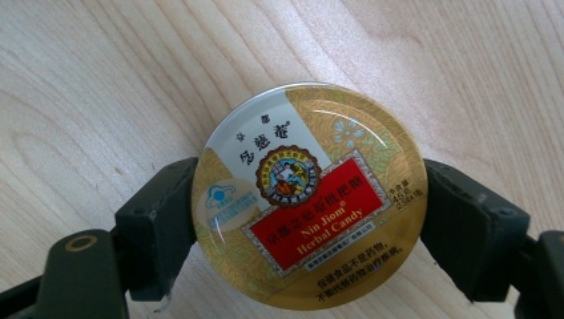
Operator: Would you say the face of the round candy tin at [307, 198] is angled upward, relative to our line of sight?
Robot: no
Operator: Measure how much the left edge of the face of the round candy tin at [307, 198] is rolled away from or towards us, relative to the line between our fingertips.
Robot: towards by 2 deg
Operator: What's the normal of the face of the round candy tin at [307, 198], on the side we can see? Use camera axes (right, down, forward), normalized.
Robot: x=0.04, y=0.20, z=-0.98
